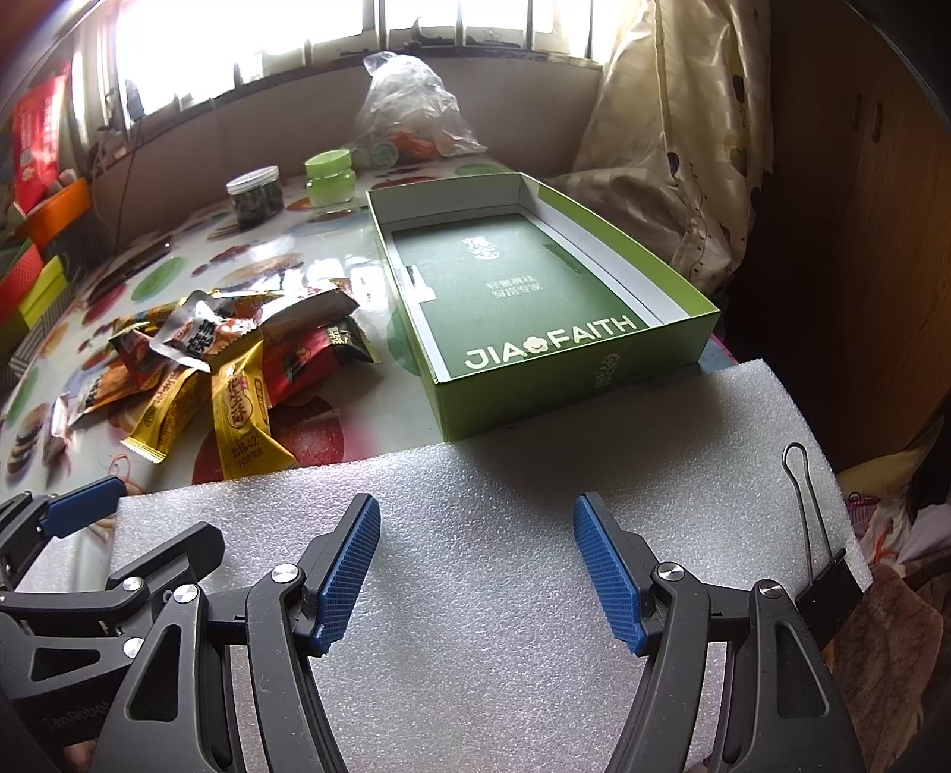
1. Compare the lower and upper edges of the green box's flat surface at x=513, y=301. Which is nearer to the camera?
lower
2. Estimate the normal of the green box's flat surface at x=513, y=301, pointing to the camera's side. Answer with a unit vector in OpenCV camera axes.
x=-0.02, y=-0.67, z=-0.74
